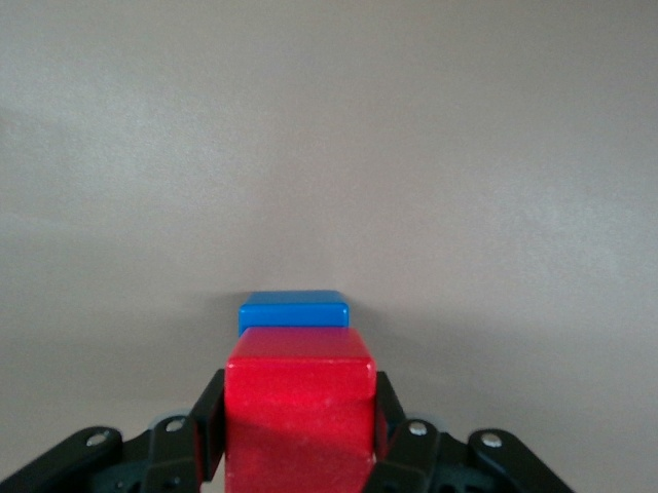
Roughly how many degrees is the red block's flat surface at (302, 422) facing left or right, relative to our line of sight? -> 0°.
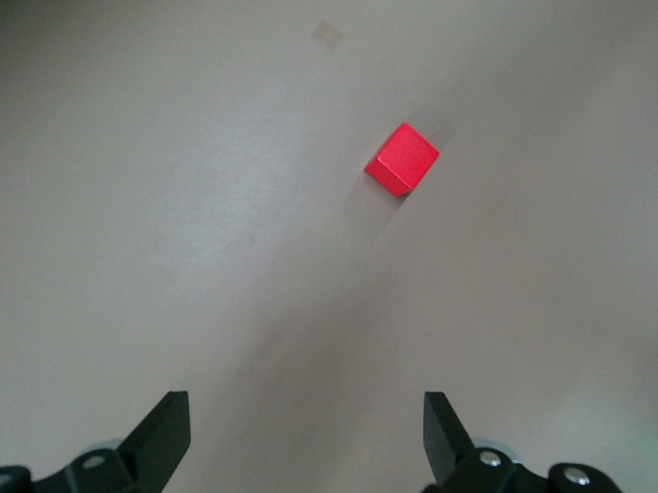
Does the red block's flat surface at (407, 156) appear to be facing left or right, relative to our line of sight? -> Right.
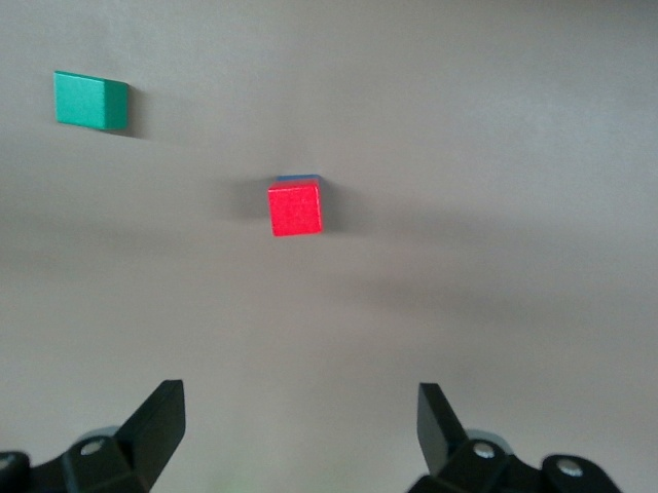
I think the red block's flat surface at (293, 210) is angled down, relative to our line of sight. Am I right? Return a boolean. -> True
